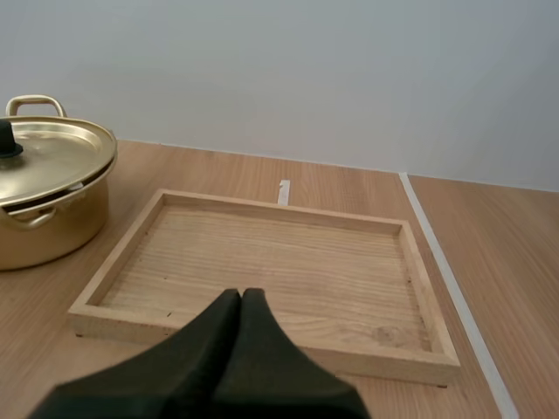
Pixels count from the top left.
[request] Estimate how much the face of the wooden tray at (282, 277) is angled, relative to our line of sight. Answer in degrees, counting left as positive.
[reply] -8
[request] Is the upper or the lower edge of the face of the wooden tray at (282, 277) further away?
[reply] the upper edge
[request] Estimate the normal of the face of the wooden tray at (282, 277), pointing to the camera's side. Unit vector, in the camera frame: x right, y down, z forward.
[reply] [0.09, -0.81, -0.58]
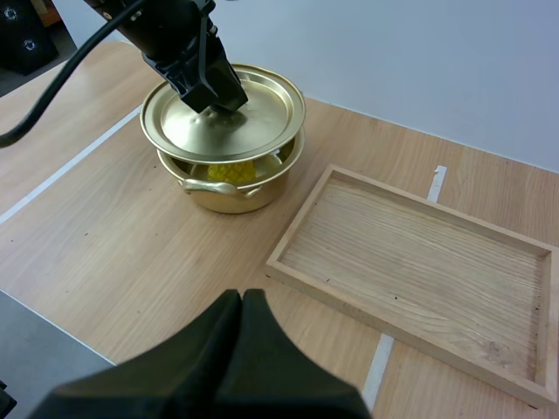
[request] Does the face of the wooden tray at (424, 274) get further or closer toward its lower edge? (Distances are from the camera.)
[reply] closer
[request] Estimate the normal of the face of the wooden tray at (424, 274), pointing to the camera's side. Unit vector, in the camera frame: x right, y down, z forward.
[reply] [-0.01, -0.61, -0.79]
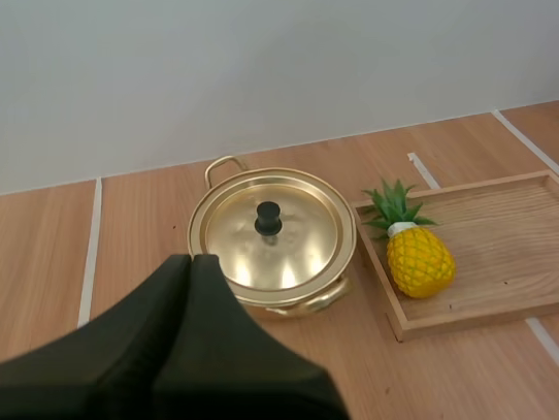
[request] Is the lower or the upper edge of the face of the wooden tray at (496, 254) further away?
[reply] the upper edge
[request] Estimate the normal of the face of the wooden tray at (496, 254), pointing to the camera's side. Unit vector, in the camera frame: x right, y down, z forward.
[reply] [-0.02, -0.65, -0.76]
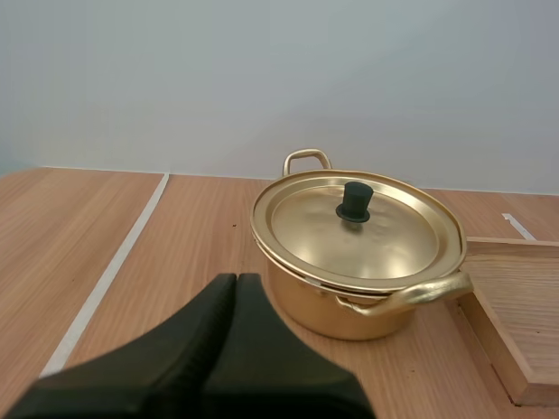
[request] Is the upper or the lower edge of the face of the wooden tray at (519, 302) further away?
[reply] the upper edge
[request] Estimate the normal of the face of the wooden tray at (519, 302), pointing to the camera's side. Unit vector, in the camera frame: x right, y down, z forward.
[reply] [0.05, -0.85, -0.53]
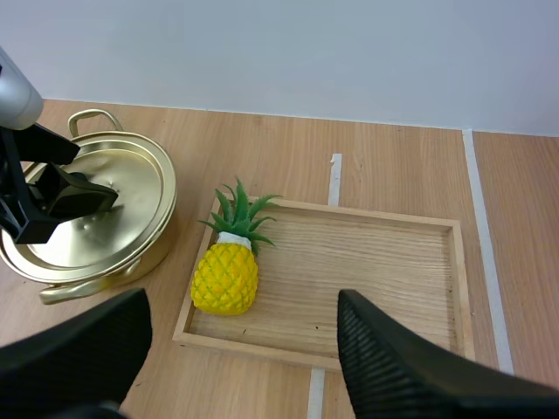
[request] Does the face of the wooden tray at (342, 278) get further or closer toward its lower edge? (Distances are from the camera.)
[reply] closer
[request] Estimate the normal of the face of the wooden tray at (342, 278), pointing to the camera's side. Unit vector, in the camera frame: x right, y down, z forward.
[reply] [-0.05, -0.50, -0.86]
